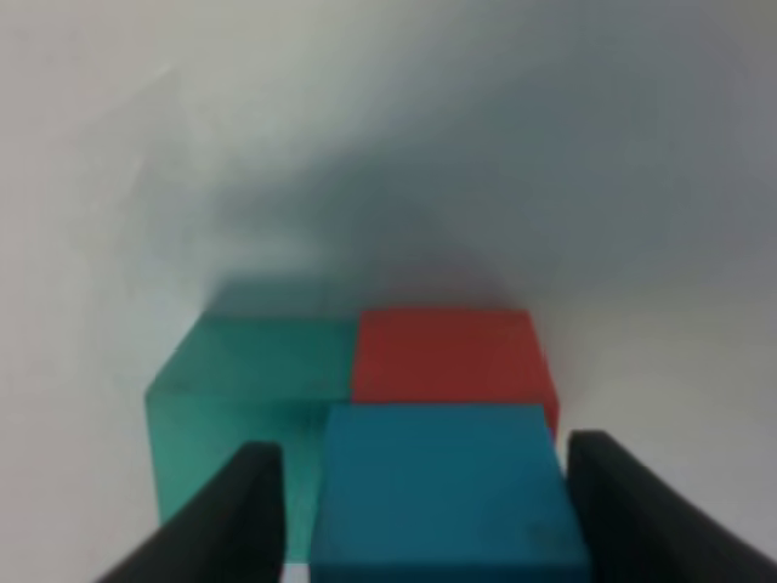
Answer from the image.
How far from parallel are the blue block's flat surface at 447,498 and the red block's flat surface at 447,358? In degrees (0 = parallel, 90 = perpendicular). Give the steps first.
Normal (right, down, forward): [0.02, -0.88, -0.48]
Other normal: [-0.01, -0.91, -0.42]
Result: 4 degrees
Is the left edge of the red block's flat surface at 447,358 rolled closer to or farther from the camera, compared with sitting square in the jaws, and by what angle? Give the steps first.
Normal (right, down, forward): [-0.01, -0.91, -0.42]
Line between the fingertips: [1.00, 0.01, 0.03]
Result: Farther by 2 degrees
